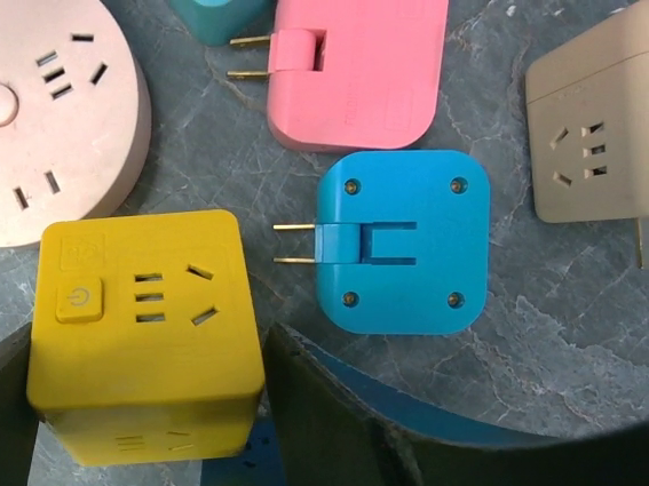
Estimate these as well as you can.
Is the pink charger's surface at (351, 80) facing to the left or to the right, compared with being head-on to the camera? Right.
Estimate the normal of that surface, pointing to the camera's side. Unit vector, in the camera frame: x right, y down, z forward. (0.20, -0.01, -0.98)
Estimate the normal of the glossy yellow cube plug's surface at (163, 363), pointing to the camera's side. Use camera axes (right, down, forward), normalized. (0.21, -0.50, -0.84)
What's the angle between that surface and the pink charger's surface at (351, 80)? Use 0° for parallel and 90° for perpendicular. 30°.
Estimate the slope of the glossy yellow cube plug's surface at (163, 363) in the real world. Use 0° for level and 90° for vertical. 30°.
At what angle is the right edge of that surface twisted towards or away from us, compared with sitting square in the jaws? 4° towards.
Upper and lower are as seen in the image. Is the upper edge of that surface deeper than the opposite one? Yes.
